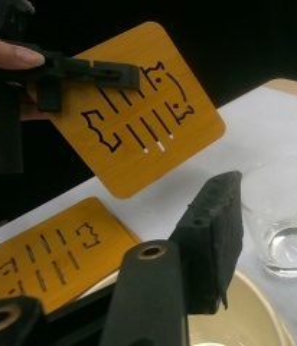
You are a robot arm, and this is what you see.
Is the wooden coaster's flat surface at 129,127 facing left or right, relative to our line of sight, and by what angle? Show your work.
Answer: Normal (right, down, forward): x=0.04, y=0.07, z=-1.00
Result: 0°
